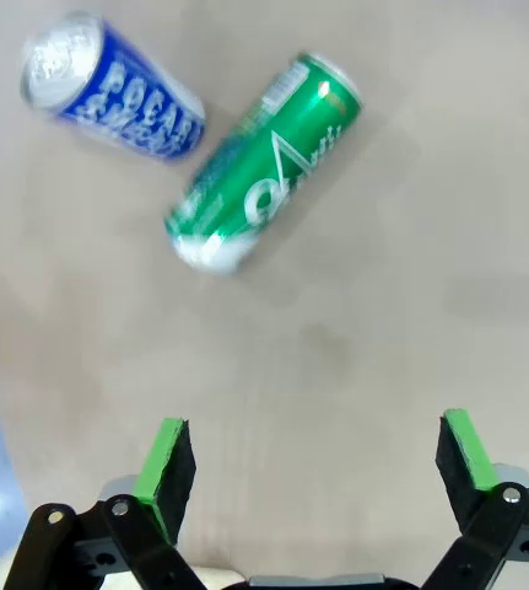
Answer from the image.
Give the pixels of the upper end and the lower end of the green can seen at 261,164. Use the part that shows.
339,69 and 189,263

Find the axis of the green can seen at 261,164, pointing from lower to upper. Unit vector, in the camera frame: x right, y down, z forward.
[0.59, -0.77, -0.25]

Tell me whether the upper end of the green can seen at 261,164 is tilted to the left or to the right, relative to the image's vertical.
right

